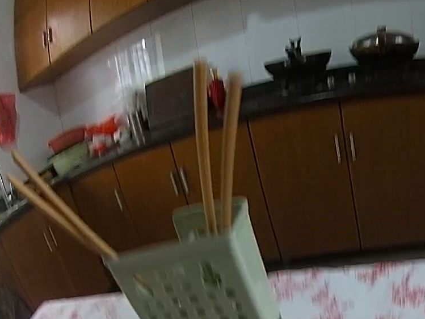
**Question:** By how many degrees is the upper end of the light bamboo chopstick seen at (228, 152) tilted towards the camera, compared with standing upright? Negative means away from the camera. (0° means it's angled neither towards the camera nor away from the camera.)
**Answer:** 27

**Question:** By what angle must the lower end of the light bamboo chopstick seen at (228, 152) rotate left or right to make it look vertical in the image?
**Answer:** turn it 3° right

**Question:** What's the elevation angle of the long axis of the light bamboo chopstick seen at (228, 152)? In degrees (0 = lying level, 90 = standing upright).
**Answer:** 60°

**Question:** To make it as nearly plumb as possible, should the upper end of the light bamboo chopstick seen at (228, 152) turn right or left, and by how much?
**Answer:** turn it 15° left

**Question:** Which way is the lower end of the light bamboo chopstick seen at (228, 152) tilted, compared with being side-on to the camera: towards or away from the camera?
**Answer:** away

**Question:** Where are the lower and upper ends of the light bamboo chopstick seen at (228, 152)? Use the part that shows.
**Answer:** (226, 232) and (236, 73)

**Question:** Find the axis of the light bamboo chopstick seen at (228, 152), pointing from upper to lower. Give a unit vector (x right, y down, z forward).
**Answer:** x=0.01, y=0.80, z=0.60

